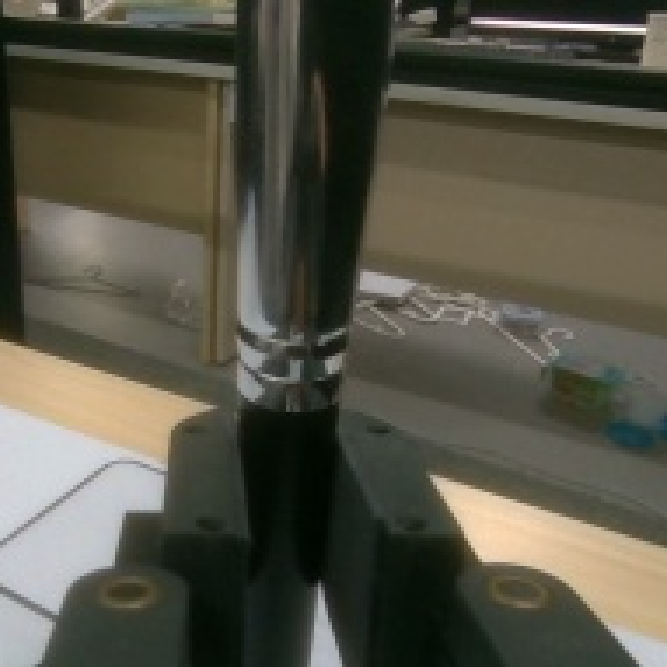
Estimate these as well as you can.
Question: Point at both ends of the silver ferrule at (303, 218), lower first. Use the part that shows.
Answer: (291, 411) and (317, 0)

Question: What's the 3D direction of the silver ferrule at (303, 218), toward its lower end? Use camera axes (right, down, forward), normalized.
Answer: [-0.08, 0.89, 0.45]

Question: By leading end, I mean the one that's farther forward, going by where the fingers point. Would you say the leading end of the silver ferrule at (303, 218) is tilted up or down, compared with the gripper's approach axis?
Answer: Down.

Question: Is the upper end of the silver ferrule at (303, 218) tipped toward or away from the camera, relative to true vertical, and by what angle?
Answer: 2 deg toward.

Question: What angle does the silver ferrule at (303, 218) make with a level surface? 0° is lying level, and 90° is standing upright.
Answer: 87 deg.

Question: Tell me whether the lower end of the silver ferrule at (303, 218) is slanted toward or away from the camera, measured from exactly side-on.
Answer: Away.

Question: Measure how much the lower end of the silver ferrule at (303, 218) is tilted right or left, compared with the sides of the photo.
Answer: 4 deg left.

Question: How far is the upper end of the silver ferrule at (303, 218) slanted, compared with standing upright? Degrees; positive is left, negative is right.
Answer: 2

